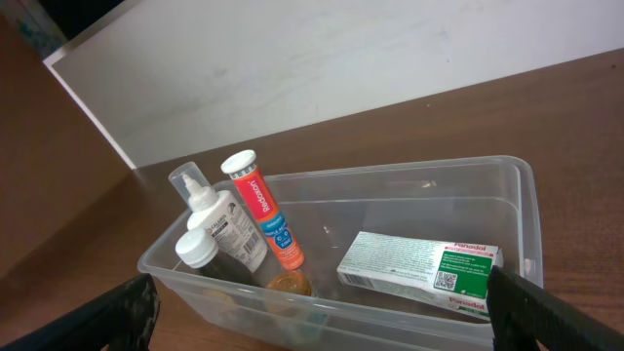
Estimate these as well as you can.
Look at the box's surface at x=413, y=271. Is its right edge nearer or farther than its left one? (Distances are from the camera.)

nearer

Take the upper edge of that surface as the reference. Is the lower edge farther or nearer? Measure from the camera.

nearer

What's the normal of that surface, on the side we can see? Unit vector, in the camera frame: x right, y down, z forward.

x=-0.43, y=-0.77, z=-0.48

